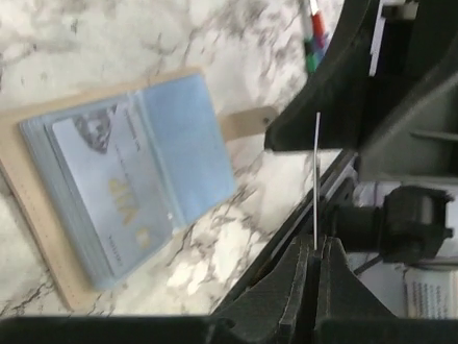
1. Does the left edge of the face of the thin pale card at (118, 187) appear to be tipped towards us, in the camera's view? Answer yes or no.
yes
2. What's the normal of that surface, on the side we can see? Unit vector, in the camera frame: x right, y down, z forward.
[0.85, -0.08, -0.51]
